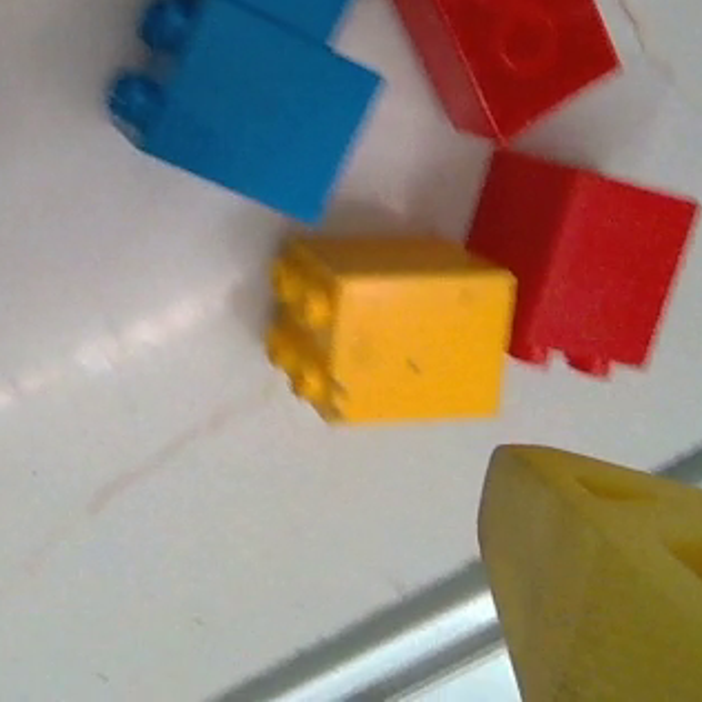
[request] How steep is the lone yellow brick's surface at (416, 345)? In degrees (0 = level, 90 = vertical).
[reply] 1°
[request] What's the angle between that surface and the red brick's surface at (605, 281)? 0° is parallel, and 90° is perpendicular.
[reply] 1°
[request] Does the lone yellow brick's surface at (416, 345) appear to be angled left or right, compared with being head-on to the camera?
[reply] right
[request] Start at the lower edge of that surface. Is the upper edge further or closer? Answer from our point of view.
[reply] closer
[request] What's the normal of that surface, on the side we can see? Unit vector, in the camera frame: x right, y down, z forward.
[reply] x=0.38, y=0.35, z=-0.86
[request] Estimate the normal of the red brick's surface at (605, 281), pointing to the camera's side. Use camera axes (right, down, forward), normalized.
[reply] x=0.38, y=0.36, z=-0.85
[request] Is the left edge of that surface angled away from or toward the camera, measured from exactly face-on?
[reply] toward
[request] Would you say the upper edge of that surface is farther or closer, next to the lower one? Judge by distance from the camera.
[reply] closer
